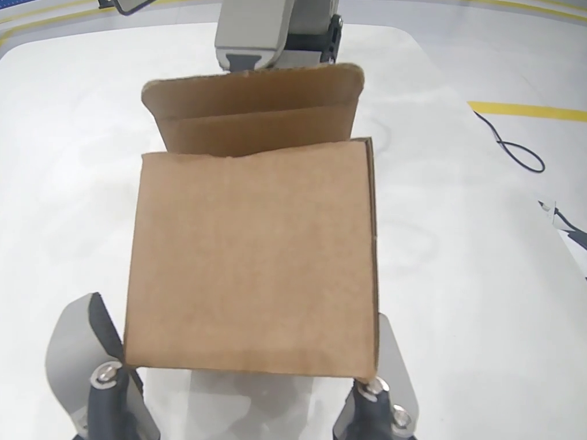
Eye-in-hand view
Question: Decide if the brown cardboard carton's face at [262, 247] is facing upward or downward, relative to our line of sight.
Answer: upward

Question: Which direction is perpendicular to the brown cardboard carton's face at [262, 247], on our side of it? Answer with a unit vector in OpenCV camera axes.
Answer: (0.04, -0.42, -0.90)

